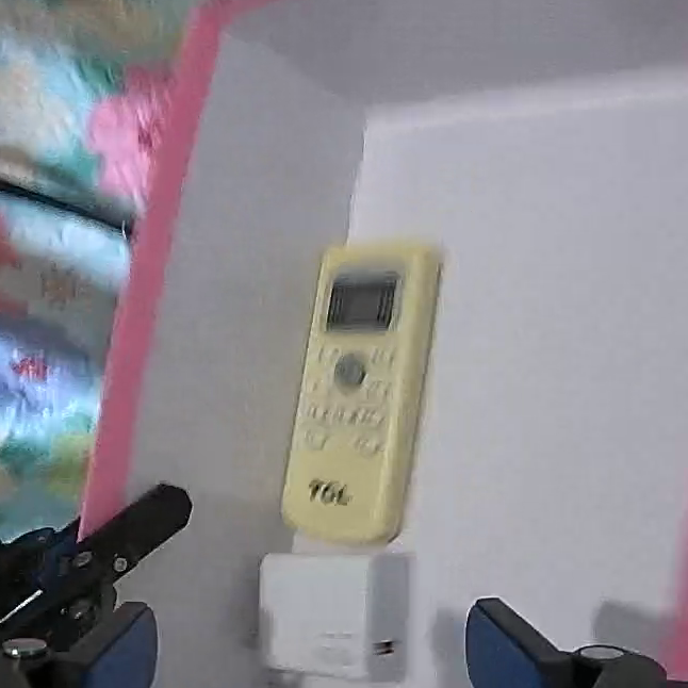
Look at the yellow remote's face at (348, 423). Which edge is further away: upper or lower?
the upper edge
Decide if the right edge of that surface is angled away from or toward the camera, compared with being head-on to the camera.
toward the camera
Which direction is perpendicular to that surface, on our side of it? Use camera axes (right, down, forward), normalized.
x=-0.60, y=-0.24, z=-0.77
